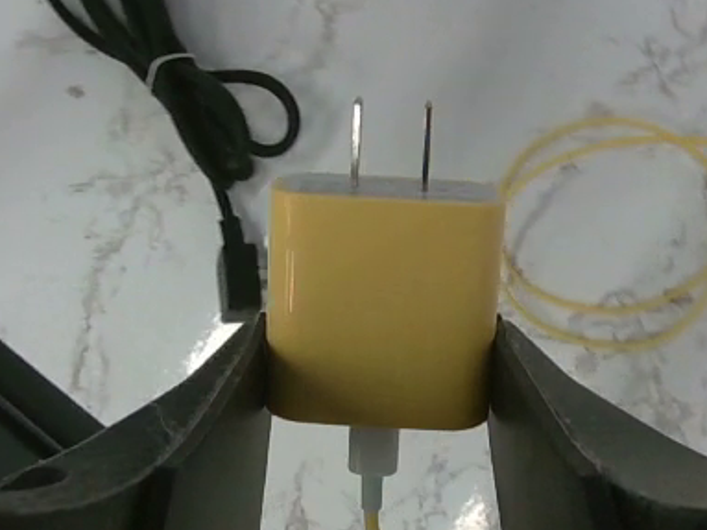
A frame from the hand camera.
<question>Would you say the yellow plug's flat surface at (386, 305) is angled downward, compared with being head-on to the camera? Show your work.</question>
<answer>Normal (right, down, forward): [-0.02, 0.22, -0.98]
Result: yes</answer>
